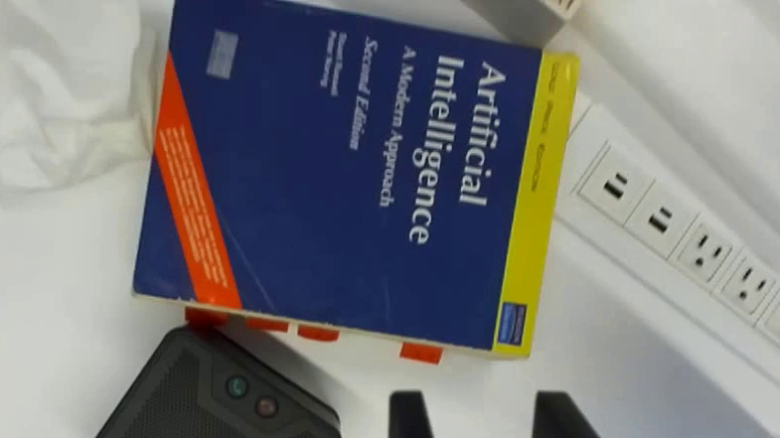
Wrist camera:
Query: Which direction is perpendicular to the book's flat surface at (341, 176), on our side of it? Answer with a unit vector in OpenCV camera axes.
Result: [0.13, -0.16, -0.98]
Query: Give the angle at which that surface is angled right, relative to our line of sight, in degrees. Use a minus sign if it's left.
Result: 4
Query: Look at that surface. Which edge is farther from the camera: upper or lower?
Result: The upper edge
